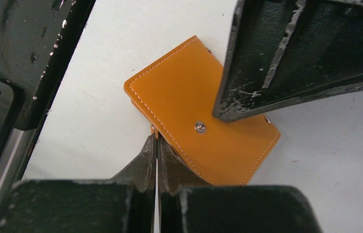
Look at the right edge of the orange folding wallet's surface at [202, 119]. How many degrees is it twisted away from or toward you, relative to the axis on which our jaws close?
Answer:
21° away from me
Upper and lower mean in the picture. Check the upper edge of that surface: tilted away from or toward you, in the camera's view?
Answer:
Away from me
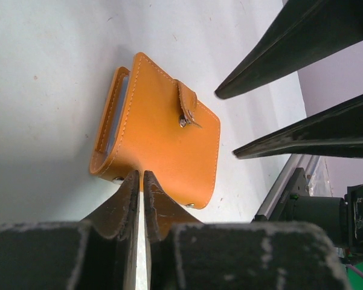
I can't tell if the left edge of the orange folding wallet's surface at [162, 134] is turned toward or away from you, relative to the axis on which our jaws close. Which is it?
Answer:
Toward me
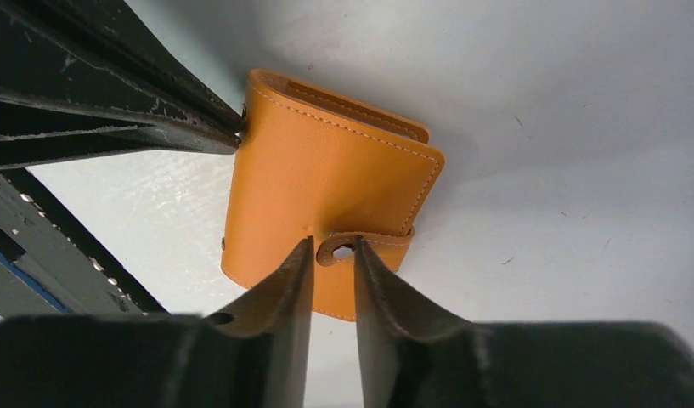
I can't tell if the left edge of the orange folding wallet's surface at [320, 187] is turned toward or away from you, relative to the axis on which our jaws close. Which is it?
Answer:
Away from me
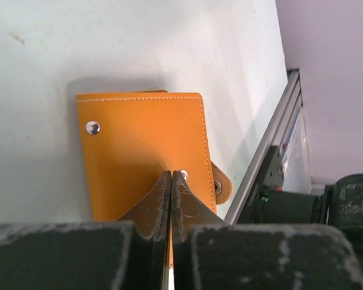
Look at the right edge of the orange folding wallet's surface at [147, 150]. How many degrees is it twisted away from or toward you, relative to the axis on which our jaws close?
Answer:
33° away from me
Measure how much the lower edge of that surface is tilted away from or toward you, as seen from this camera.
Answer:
5° away from me
